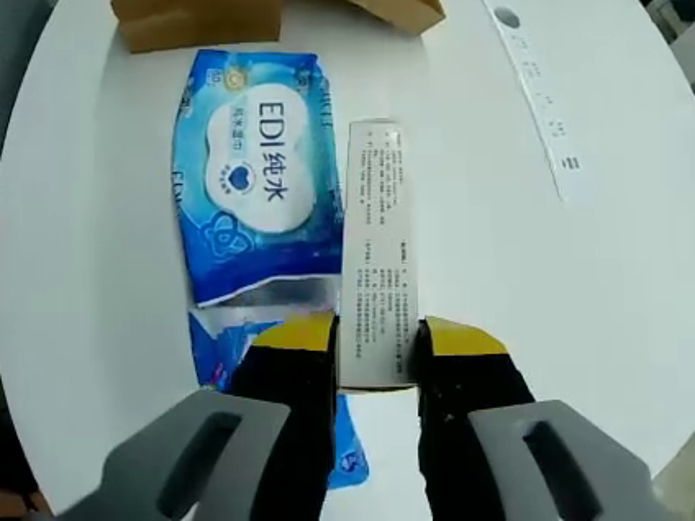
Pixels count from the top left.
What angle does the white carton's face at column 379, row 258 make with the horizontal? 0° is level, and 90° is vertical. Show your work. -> Normal (right, down, forward): x=-0.05, y=-0.34, z=-0.94
Up: x=0.17, y=-0.11, z=-0.98
Result: 19 degrees
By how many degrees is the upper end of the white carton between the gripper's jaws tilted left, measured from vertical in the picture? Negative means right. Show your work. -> Ends: upper column 378, row 120; lower column 379, row 389
Result: 0
